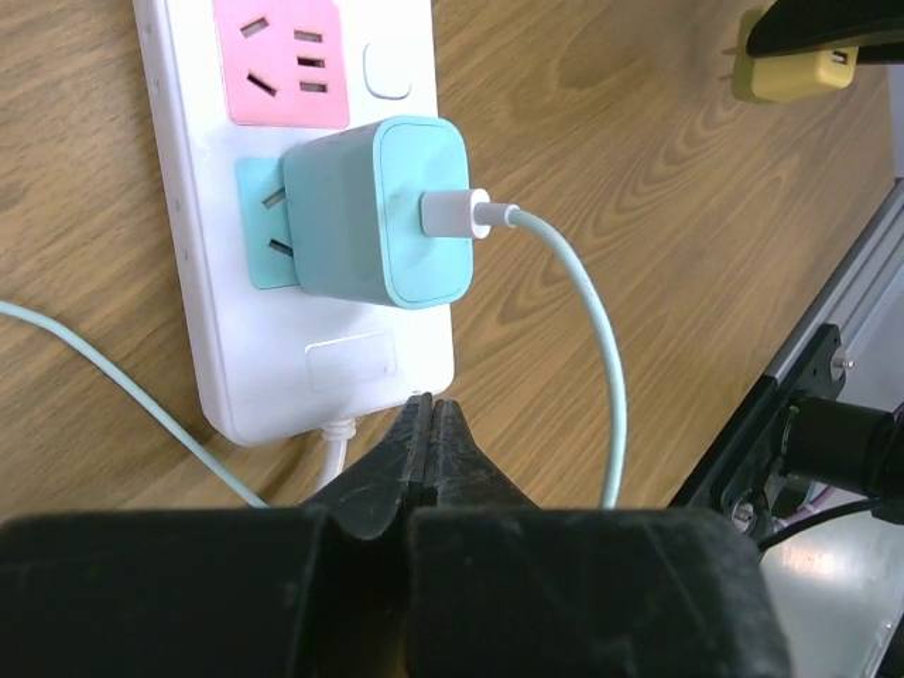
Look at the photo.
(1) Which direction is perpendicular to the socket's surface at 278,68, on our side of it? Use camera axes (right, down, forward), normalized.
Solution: [0.59, 0.12, -0.80]
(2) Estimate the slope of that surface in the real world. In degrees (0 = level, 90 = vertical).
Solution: 1 deg
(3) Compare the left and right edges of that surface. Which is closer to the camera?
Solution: the left edge
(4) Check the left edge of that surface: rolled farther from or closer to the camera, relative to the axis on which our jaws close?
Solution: closer to the camera
